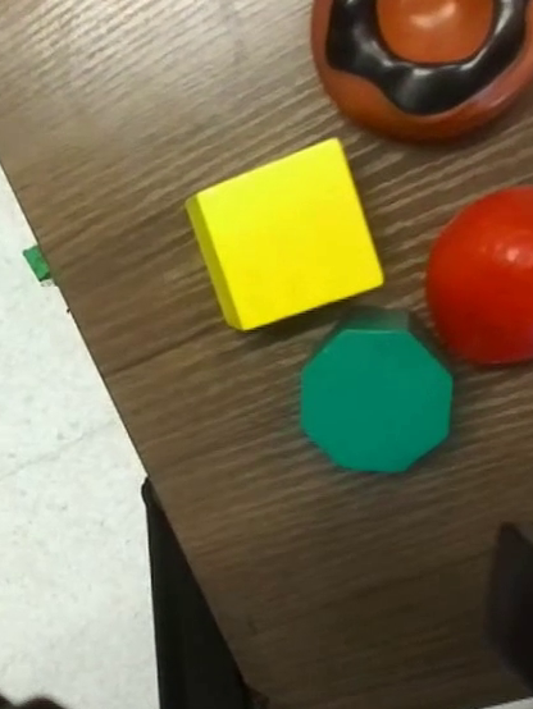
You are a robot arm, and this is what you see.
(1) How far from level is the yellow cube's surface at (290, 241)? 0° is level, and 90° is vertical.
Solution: 0°
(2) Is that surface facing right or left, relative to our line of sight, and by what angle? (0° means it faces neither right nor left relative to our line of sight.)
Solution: left by 6°
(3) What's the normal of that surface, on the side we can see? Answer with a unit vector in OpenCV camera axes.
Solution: x=-0.13, y=0.19, z=-0.97
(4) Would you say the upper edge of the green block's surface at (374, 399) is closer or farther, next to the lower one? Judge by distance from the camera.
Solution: closer
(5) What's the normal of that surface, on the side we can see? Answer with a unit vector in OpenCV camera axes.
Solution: x=-0.13, y=0.13, z=-0.98
